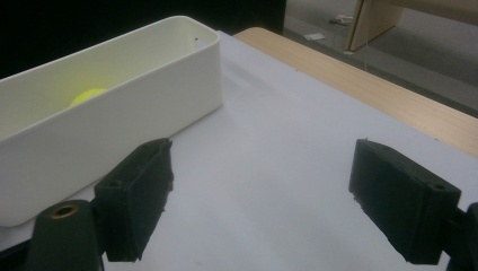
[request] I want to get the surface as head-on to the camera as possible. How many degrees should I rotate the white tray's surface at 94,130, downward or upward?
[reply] Turn it up by 35 deg
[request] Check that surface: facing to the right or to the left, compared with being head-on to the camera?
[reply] Right
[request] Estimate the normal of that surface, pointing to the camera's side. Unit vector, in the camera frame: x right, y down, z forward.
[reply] x=0.64, y=0.57, z=-0.51
